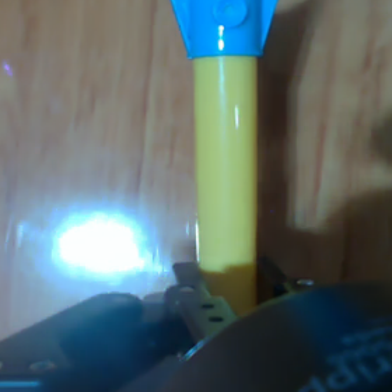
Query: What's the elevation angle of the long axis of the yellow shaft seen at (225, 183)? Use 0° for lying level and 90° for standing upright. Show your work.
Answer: Ends: upper (222, 57); lower (229, 314)
Axis, lower to upper (right, down, forward): x=-0.02, y=-0.99, z=-0.10
Up: x=-0.03, y=0.00, z=-1.00
Result: 6 deg
